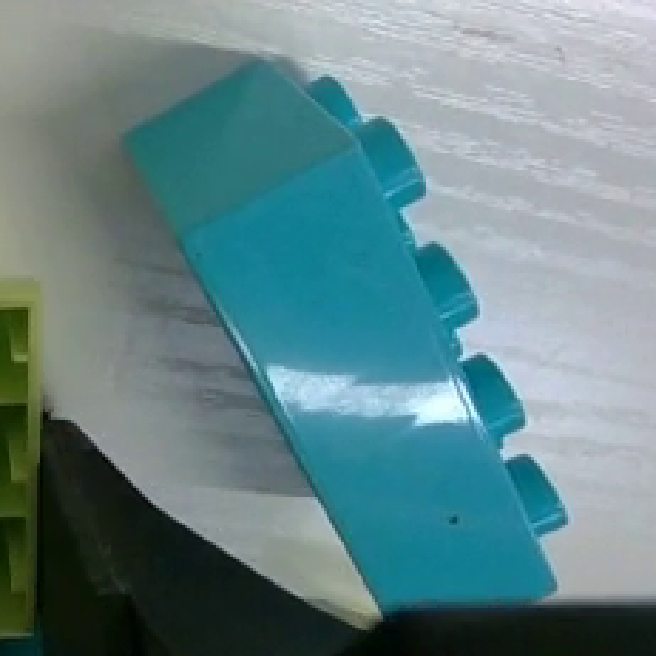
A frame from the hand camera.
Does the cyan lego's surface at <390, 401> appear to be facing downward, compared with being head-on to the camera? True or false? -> true
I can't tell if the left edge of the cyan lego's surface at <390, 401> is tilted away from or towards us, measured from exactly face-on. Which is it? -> towards
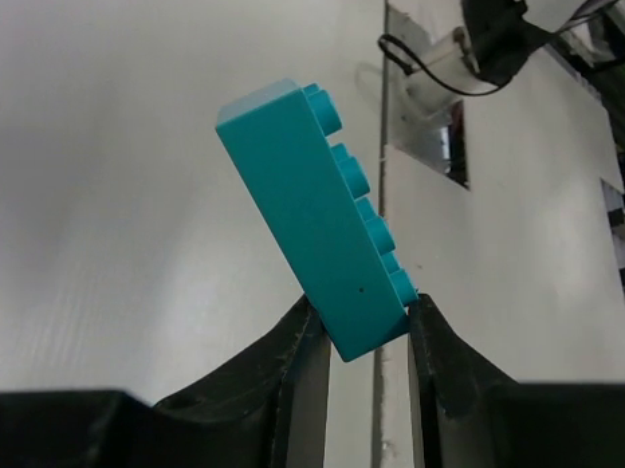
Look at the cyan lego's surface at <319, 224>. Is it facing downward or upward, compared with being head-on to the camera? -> down
